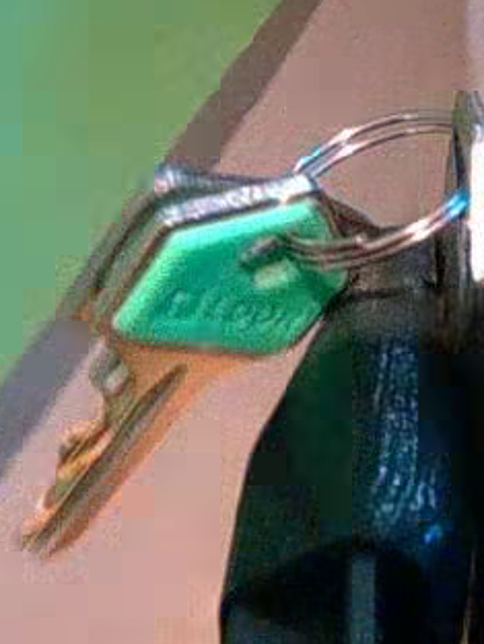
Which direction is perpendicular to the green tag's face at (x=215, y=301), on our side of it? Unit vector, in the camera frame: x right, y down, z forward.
[0.20, 0.62, -0.76]

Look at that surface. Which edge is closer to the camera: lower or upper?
Upper.

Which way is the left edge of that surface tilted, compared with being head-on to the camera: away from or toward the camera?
Toward.

